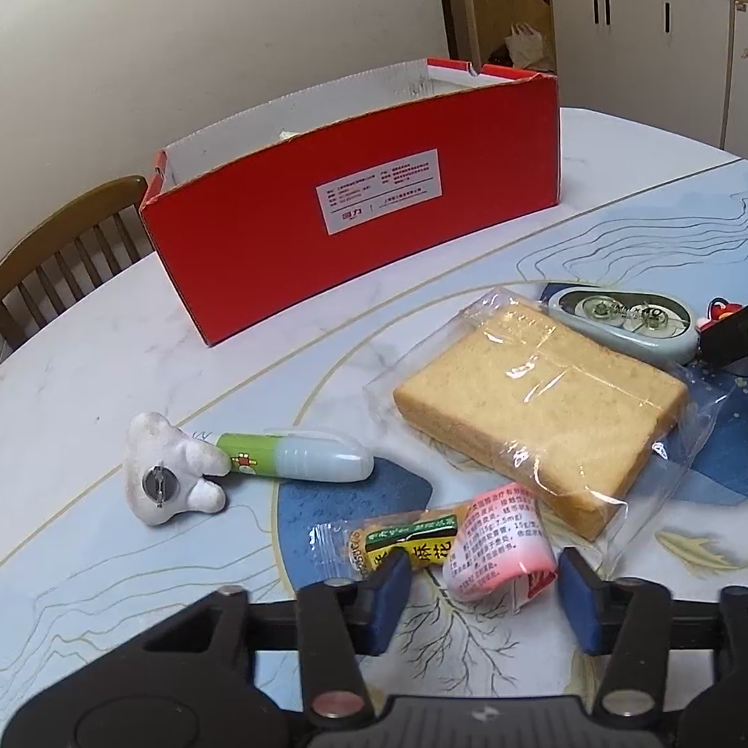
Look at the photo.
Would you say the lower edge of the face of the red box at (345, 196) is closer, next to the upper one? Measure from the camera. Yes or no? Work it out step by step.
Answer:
Normal (right, down, forward): (0.36, 0.60, -0.71)
Result: no
